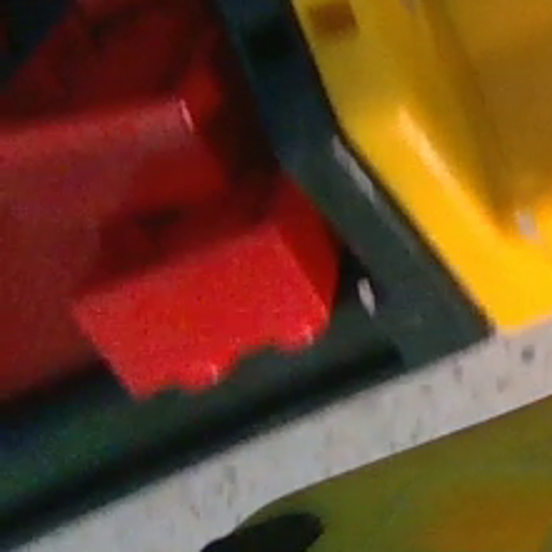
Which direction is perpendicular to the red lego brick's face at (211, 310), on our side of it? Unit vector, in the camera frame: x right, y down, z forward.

x=-0.12, y=0.52, z=-0.84

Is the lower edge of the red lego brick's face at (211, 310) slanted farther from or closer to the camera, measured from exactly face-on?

Farther.

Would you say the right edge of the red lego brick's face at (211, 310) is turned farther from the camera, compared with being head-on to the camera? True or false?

False.

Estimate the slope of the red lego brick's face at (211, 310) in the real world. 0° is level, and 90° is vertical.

29 deg.

